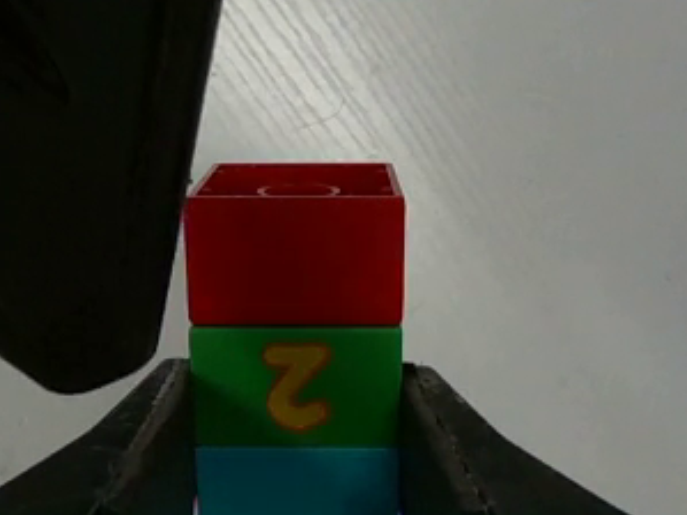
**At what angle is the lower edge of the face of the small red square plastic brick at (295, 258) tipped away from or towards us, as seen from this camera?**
11 deg away from us.

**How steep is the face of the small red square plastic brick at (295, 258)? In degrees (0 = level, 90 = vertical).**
20 deg.

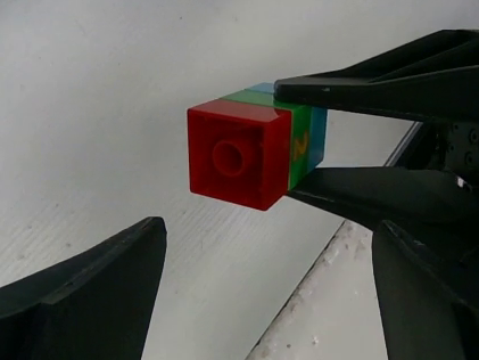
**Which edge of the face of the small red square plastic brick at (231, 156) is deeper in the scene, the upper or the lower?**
The lower edge.

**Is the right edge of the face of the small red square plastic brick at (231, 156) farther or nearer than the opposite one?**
Nearer.

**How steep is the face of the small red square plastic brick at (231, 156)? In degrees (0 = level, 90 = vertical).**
66 deg.

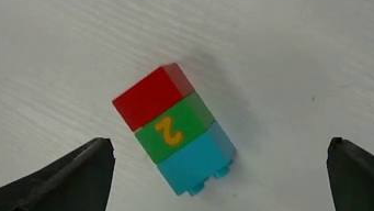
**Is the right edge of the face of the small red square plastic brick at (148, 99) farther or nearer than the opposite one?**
Nearer.

